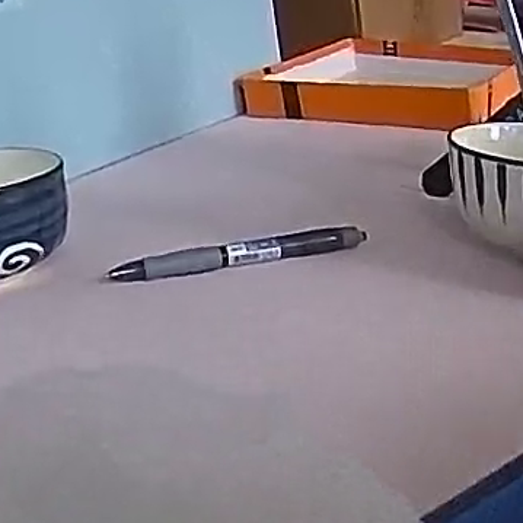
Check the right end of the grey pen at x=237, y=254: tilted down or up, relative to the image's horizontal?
Up.

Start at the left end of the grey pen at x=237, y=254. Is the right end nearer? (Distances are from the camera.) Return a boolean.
False

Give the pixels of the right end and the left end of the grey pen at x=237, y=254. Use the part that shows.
x=365, y=234 and x=108, y=275

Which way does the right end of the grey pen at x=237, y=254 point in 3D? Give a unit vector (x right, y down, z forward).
[0.91, -0.16, 0.39]

